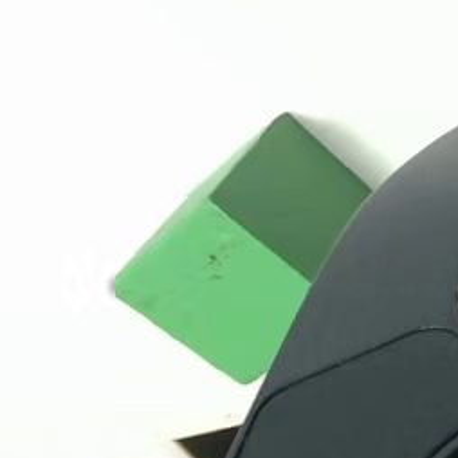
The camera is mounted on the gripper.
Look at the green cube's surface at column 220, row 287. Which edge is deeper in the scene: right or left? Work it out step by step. Normal (right, down, forward): (-0.40, 0.57, -0.72)
Result: left
